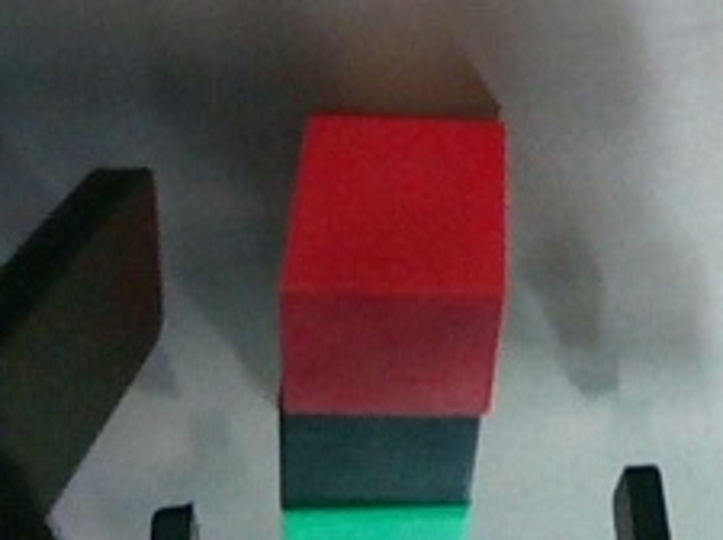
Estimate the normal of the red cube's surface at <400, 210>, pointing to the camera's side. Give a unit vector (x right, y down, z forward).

[0.02, -0.65, -0.76]

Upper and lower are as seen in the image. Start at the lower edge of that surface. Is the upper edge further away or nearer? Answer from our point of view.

Further away.

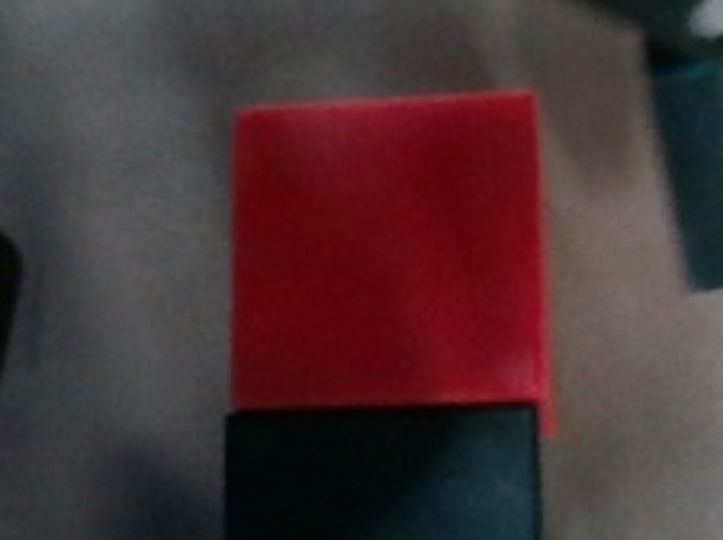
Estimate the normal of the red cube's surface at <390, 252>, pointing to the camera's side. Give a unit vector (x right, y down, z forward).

[-0.16, -0.23, -0.96]

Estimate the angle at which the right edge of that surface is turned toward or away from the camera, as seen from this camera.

8° toward the camera.

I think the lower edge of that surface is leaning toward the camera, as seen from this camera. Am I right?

Yes.

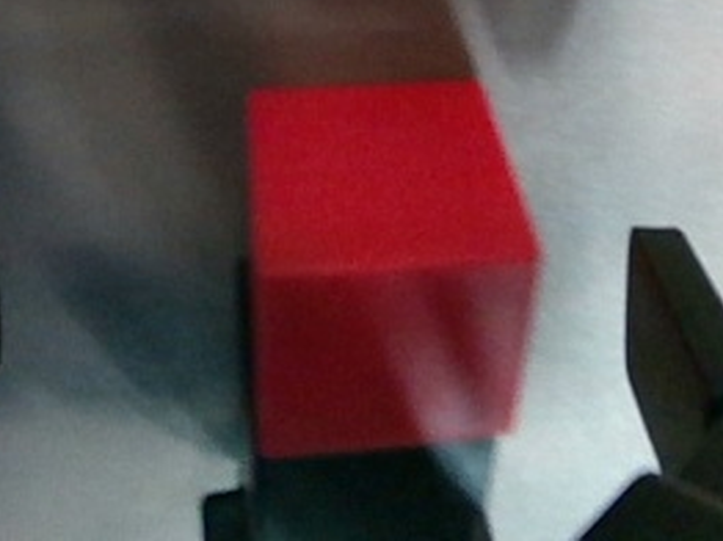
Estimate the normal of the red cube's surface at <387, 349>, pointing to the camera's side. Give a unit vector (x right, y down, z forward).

[0.12, 0.68, -0.72]

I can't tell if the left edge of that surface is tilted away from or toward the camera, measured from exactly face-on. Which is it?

Toward the camera.

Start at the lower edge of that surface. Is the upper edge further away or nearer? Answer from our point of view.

Nearer.

